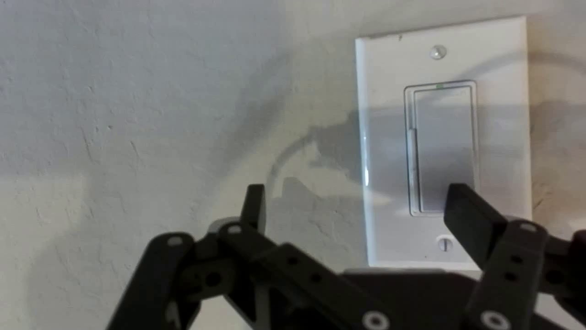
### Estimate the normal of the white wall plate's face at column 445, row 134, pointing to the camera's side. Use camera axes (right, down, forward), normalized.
[-0.26, 0.04, -0.96]

